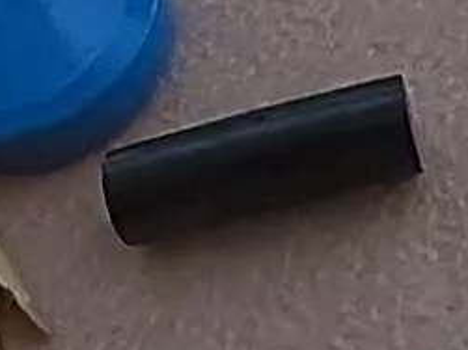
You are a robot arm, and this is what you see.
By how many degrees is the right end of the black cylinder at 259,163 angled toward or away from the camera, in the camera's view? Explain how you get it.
Ends: right 412,115; left 107,213
Axis, left to right (right, down, forward): [0.94, -0.29, -0.20]
Result: toward by 10°
